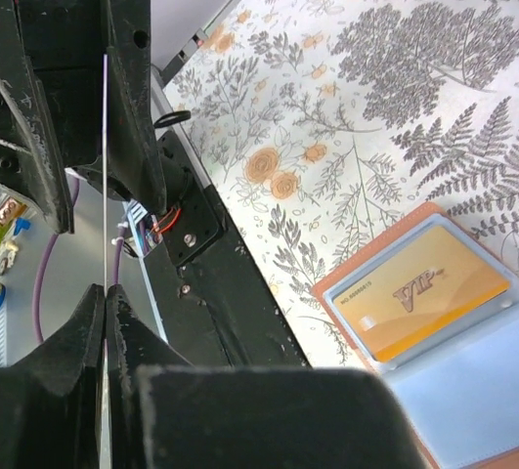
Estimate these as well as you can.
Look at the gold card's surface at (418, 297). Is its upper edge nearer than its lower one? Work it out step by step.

Normal (right, down, forward): x=-0.53, y=-0.31, z=-0.79
Result: No

